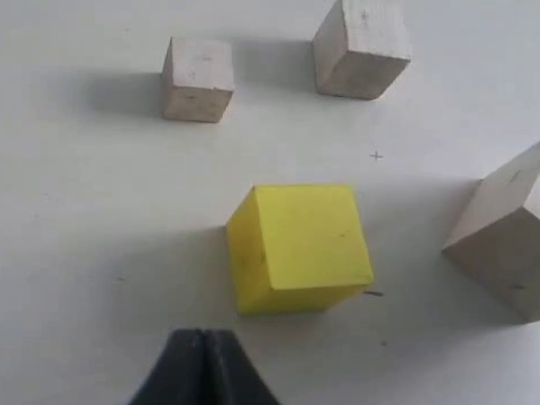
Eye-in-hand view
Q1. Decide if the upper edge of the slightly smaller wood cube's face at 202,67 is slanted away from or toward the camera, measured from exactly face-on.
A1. Away

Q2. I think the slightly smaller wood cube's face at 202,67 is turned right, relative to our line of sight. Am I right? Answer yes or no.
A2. Yes

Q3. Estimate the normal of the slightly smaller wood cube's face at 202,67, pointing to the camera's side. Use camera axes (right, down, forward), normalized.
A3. [0.33, -0.40, -0.86]

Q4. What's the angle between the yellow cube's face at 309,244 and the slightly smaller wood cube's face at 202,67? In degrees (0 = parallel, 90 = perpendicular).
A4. 1 deg

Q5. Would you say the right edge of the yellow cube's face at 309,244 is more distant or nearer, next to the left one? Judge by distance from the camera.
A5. More distant

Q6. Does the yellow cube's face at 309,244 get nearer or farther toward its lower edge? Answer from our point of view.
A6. Nearer

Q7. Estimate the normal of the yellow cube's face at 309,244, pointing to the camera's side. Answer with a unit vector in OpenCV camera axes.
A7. [0.32, -0.40, -0.86]

